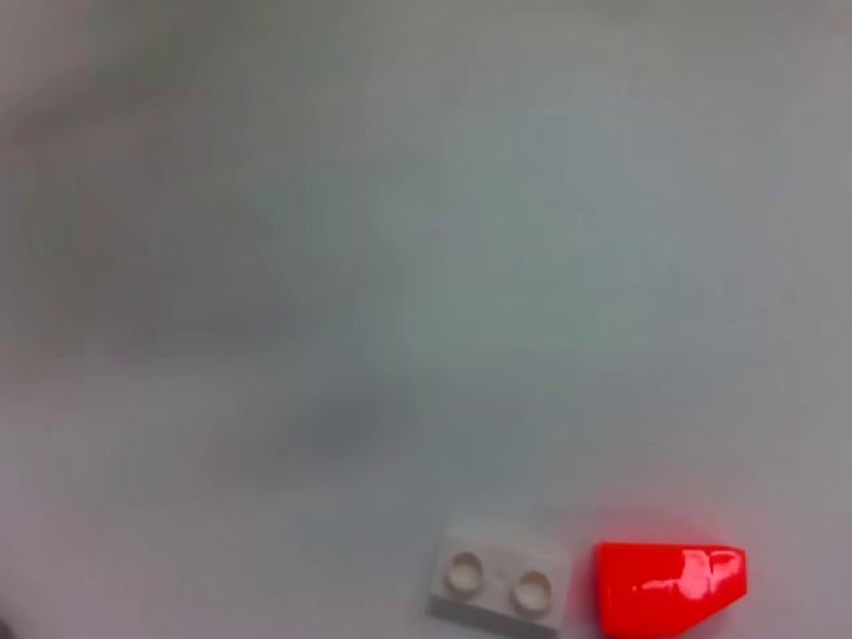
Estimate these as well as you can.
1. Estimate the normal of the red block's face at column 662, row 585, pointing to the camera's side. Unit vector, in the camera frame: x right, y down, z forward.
[-0.12, -0.27, -0.96]
